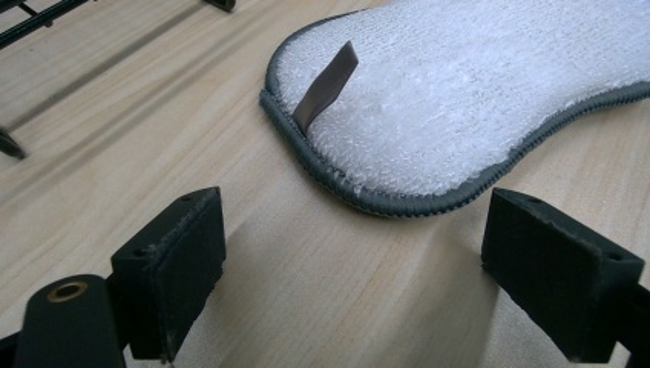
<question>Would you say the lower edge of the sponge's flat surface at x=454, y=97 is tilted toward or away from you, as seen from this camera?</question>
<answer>Toward</answer>
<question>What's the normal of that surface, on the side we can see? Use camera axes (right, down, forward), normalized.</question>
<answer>(-0.04, -0.47, -0.88)</answer>
